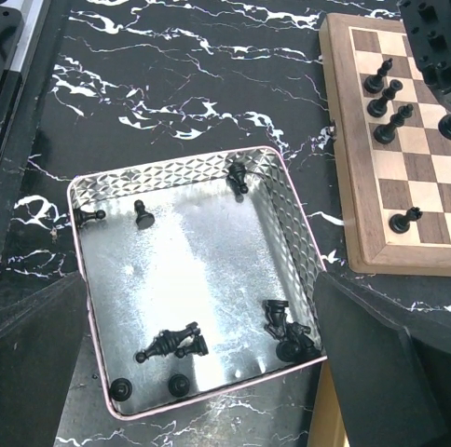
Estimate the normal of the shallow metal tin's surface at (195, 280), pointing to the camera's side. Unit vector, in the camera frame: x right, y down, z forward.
x=0.19, y=-0.38, z=-0.90
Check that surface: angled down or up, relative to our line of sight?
Up.
